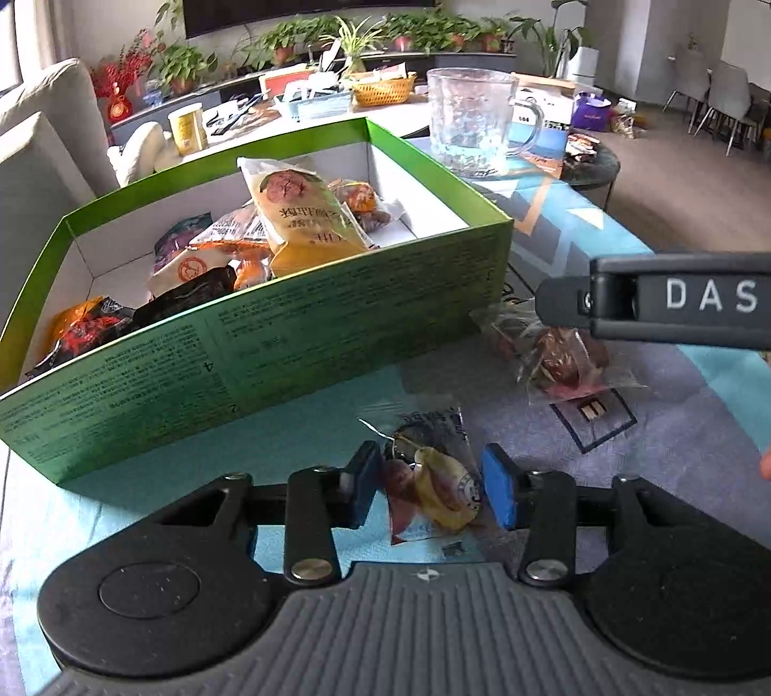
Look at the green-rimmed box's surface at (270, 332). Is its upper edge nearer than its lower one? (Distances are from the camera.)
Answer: Yes
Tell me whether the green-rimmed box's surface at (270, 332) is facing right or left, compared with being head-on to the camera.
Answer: Right
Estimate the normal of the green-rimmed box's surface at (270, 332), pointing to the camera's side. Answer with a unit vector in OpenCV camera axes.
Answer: x=0.37, y=0.67, z=-0.64
